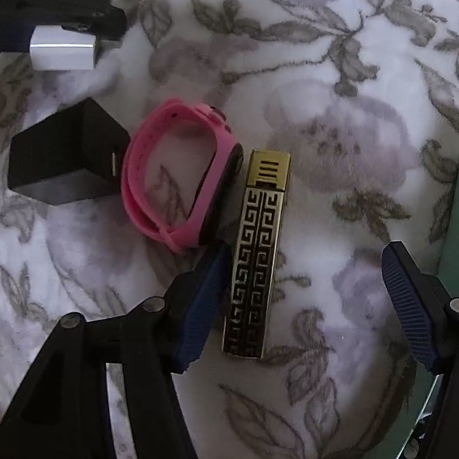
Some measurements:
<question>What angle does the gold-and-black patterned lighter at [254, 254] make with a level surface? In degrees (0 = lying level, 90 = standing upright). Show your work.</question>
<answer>Ends: upper [271, 150]; lower [241, 358]
Axis, lower to upper (right, down, forward): x=0.17, y=-0.98, z=0.02
Up: x=-0.13, y=-0.11, z=-0.99
Result: 4°</answer>
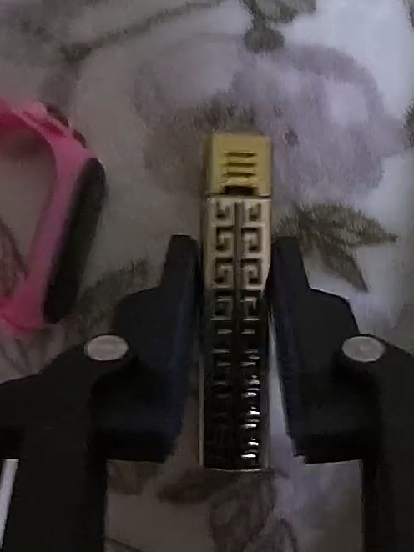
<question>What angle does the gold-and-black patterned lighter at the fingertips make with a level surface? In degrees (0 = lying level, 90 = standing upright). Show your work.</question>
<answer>Ends: upper [237, 133]; lower [234, 470]
Axis, lower to upper (right, down, forward): x=0.02, y=-1.00, z=0.04
Up: x=-0.09, y=-0.10, z=-0.99
Result: 4°</answer>
